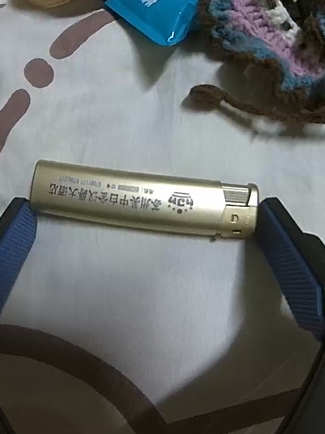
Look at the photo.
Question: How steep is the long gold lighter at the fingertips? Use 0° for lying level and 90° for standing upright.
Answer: 0°.

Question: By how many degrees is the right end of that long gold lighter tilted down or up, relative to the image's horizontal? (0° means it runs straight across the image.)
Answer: Down by 8°.

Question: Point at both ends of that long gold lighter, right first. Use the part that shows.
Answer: (257, 216) and (31, 182)

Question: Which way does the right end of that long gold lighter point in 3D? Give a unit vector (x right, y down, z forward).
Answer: [0.99, 0.14, 0.05]

